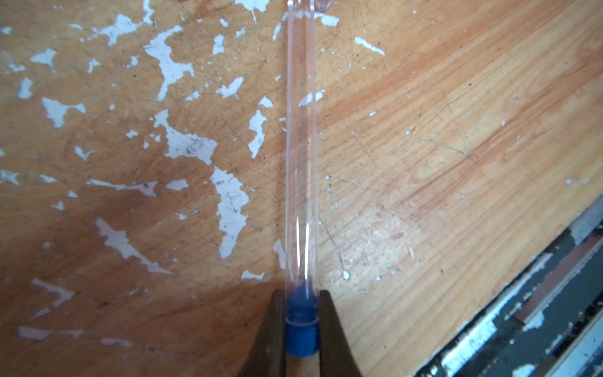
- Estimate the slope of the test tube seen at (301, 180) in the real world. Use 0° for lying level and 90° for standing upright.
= 1 degree
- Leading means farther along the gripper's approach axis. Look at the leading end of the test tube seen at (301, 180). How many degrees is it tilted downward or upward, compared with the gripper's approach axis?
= Upward by 56 degrees
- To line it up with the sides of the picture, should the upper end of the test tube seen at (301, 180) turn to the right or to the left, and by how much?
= Turn it to the right by 1 degree
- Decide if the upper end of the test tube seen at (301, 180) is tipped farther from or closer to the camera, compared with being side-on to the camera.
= Farther from the camera
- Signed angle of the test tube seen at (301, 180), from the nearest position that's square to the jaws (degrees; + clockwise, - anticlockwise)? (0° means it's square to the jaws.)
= -1
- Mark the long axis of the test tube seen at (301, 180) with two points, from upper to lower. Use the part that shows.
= (300, 0) and (304, 357)
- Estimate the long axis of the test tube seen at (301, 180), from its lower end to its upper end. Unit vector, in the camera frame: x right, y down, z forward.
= x=-0.01, y=-1.00, z=0.09
